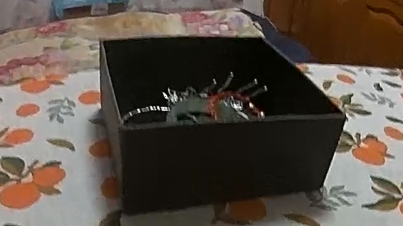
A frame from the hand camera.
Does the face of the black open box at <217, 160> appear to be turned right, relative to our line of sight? yes
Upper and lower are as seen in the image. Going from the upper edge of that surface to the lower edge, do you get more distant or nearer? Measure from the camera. more distant
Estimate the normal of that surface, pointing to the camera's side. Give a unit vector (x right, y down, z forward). x=0.28, y=0.51, z=-0.81
